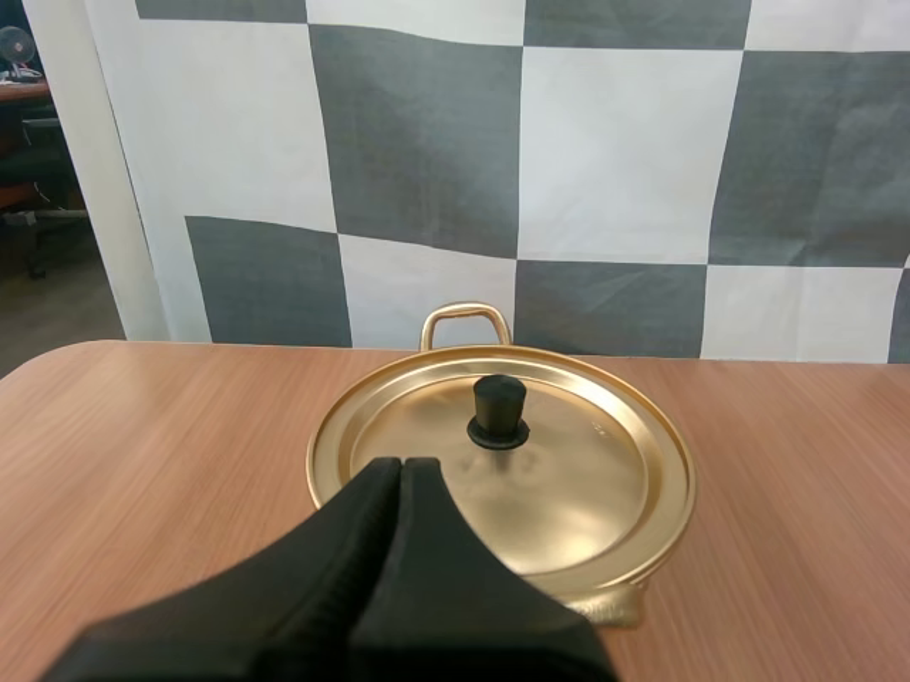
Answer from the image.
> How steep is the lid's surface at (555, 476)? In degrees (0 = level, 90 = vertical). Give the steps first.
Normal (right, down, forward): [0.02, -0.89, -0.45]
Up: [0.00, -0.87, -0.49]
Result: 3 degrees
